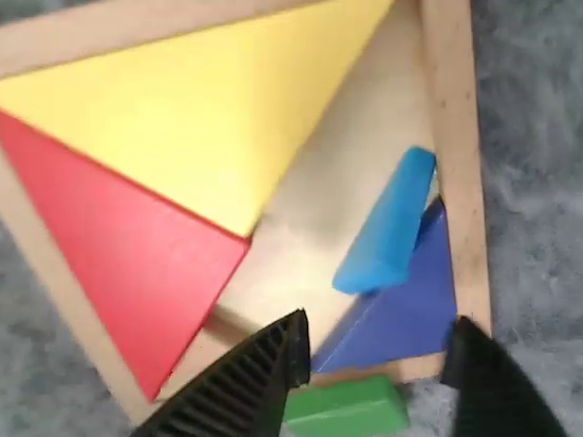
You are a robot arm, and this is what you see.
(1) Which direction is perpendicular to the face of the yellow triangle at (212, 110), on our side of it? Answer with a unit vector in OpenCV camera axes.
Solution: x=-0.09, y=0.40, z=-0.91
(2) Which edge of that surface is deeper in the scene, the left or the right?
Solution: Left
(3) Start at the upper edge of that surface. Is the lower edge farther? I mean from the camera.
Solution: Yes
